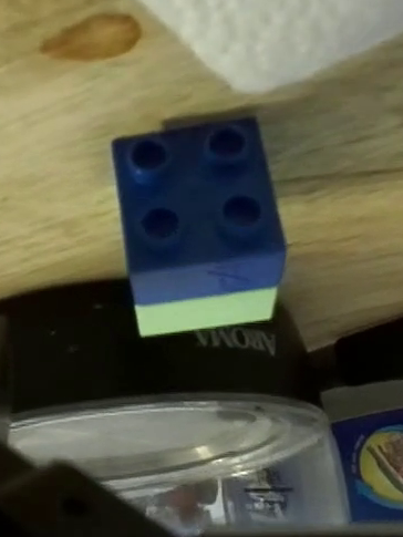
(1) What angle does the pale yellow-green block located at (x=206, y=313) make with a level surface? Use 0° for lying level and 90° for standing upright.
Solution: 0°.
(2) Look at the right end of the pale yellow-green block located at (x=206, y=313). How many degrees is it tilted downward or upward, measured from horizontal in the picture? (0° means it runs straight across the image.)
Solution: Up by 8°.
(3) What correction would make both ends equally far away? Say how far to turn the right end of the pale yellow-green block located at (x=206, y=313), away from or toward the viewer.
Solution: Turn it toward the viewer by 5°.
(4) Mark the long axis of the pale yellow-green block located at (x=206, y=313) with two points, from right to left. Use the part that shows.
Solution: (x=278, y=303) and (x=136, y=322)
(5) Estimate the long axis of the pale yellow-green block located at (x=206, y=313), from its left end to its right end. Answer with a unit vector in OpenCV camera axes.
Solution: (0.99, -0.14, 0.08)
